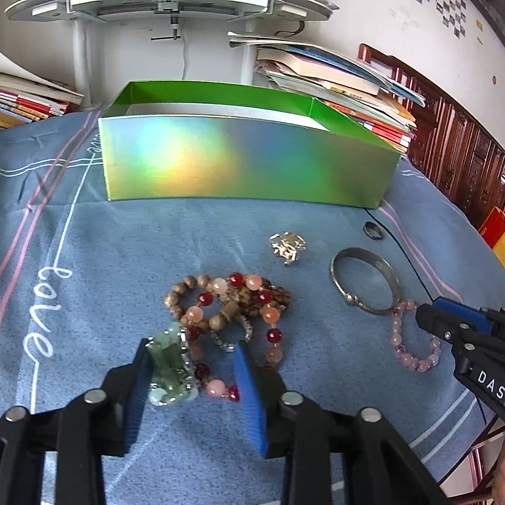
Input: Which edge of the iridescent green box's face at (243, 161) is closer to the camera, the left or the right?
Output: the left edge
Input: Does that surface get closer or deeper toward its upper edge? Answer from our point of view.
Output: closer
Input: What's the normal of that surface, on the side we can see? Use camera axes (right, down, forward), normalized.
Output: (0.24, 0.71, -0.66)
